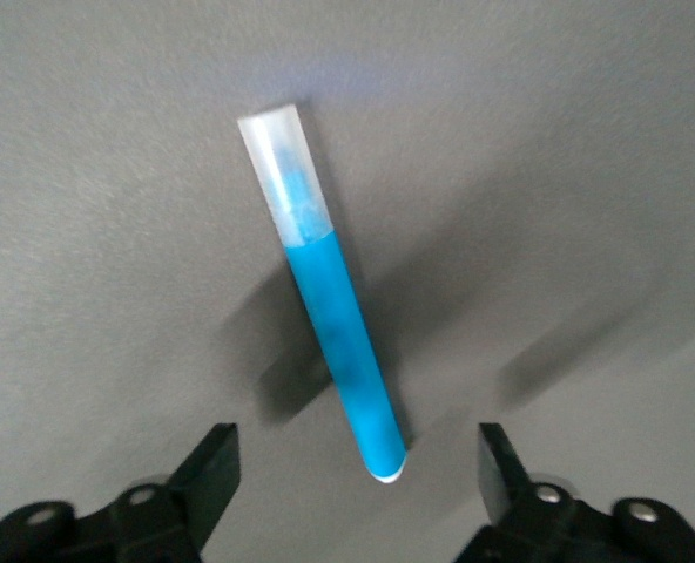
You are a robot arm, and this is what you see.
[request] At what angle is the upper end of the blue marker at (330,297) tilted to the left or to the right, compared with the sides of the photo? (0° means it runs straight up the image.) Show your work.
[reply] Ends: upper (267,111); lower (392,481)
Result: 19° left
